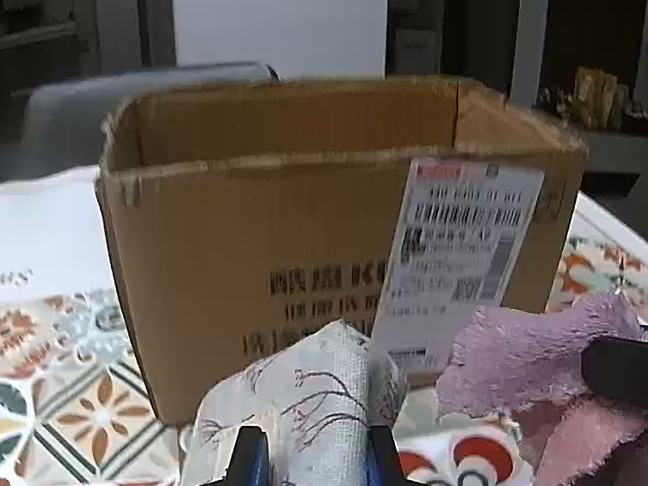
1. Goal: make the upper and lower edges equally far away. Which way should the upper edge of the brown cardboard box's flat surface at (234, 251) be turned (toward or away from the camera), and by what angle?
Turn it away from the camera by 31°
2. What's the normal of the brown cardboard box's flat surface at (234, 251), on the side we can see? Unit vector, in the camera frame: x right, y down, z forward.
x=0.24, y=0.50, z=-0.83
